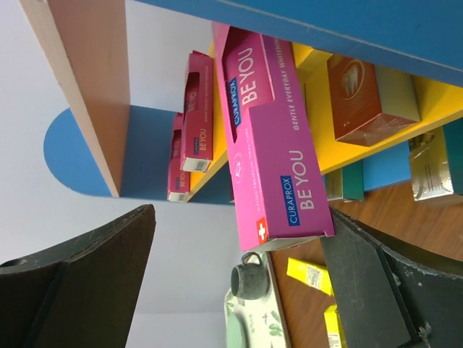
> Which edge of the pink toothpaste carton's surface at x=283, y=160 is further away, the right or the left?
The right edge
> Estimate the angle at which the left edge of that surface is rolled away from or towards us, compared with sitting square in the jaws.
Towards us by 11 degrees
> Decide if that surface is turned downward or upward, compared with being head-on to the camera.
Upward
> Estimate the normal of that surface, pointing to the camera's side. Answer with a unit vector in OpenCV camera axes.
x=0.16, y=-0.38, z=-0.91
